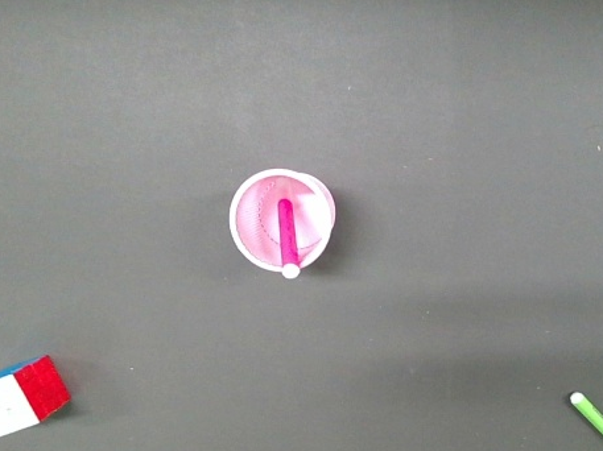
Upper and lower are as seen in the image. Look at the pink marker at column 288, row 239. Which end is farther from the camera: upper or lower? upper
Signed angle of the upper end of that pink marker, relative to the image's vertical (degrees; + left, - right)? 5
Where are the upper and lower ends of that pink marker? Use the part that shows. column 284, row 199 and column 292, row 278
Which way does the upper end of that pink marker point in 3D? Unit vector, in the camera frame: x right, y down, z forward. (-0.07, -0.64, 0.76)
